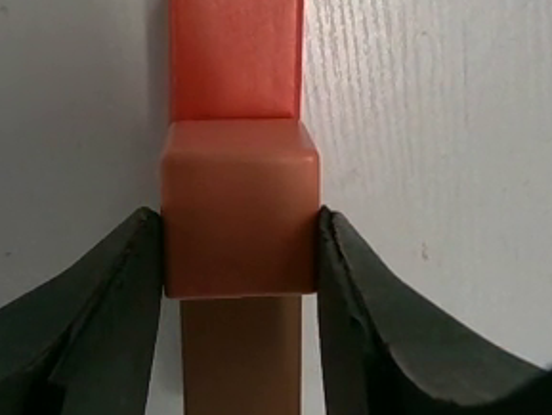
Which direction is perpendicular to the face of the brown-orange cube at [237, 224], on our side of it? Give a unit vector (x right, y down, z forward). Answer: [0.07, 0.26, -0.96]
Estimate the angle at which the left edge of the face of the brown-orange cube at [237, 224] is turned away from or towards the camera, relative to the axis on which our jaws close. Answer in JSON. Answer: {"direction": "towards", "degrees": 4}
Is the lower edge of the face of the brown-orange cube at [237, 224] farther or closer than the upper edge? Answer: Farther
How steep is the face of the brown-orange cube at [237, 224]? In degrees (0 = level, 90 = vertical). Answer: 5 deg
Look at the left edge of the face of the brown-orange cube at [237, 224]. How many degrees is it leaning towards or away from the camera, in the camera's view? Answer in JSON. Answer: {"direction": "towards", "degrees": 1}
